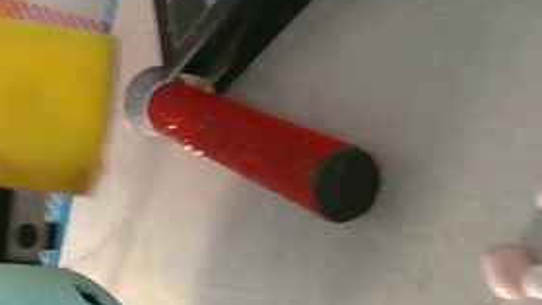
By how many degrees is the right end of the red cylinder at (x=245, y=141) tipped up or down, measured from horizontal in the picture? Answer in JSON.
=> {"direction": "down", "degrees": 25}
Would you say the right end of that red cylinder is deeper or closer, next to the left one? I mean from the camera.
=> closer
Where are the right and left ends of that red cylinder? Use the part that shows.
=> (x=373, y=201) and (x=127, y=86)
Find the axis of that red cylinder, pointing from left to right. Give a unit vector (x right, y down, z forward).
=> [0.56, 0.26, -0.79]
